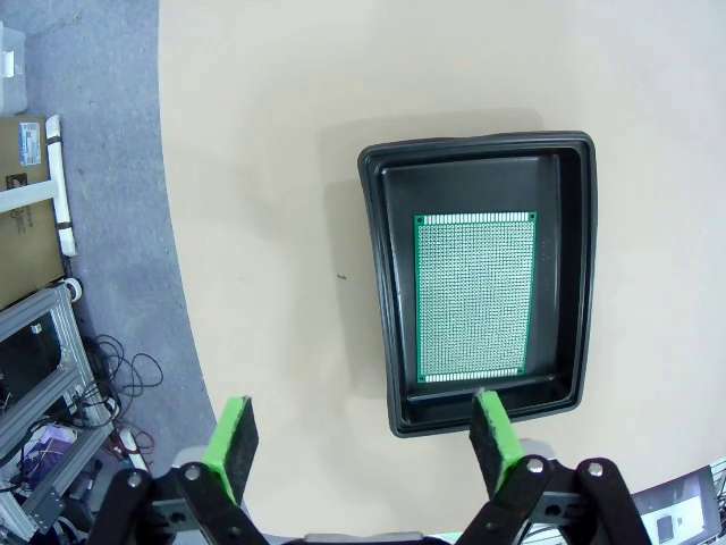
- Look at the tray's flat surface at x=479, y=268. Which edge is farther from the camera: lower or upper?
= Lower
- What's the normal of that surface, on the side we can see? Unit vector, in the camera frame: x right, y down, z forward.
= x=-0.03, y=0.31, z=-0.95
